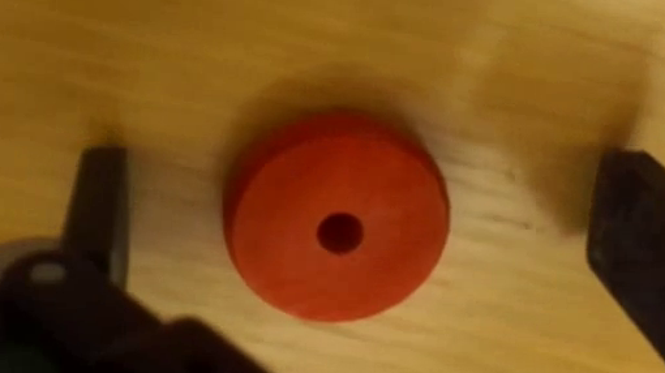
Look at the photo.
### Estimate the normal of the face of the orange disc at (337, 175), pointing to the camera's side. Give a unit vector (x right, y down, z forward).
(0.13, 0.48, -0.87)

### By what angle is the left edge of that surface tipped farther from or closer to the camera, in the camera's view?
closer by 9 degrees

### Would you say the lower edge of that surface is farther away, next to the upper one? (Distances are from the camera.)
yep

